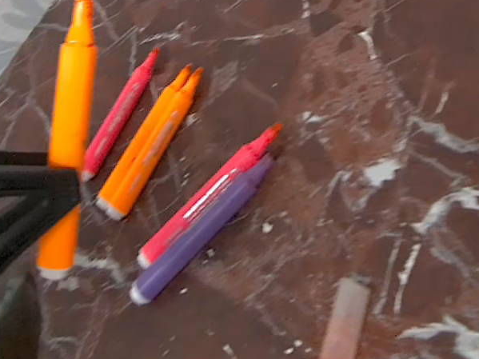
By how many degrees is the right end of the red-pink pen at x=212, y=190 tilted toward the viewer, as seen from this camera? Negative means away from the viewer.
11
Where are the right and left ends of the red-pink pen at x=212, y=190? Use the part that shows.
x=280, y=124 and x=137, y=262
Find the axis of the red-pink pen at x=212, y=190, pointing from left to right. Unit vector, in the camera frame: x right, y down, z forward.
x=0.75, y=-0.65, z=-0.15
